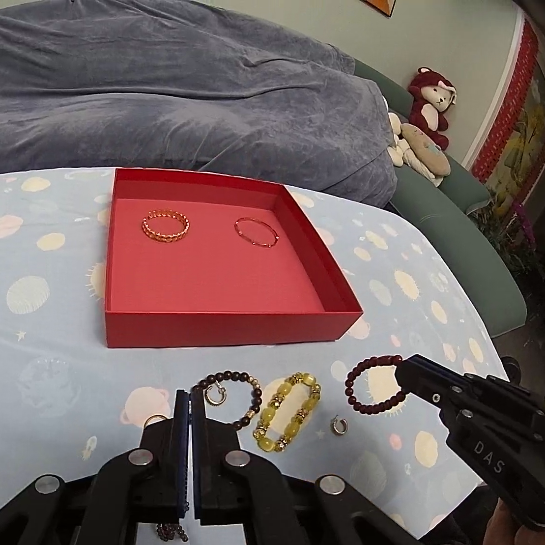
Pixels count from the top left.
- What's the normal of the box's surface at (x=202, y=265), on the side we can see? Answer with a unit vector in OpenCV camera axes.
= (0.37, -0.69, -0.62)
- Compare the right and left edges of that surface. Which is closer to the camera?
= Left.
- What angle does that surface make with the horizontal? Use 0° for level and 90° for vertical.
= 0 deg.
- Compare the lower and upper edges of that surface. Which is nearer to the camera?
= Lower.
